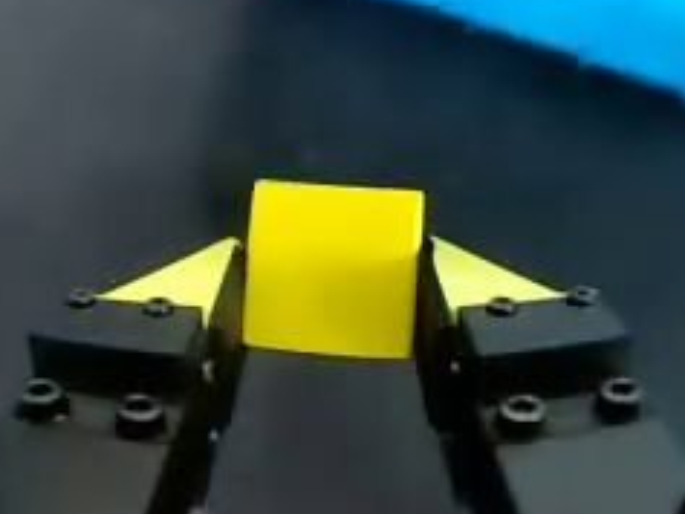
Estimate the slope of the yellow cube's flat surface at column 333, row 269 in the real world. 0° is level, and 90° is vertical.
3 degrees
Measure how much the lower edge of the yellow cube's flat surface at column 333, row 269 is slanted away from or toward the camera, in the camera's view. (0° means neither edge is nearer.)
0 degrees
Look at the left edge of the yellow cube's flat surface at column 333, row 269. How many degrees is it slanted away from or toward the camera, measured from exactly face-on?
3 degrees away from the camera
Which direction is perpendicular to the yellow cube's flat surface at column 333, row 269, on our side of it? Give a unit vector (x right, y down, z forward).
x=-0.04, y=-0.02, z=-1.00
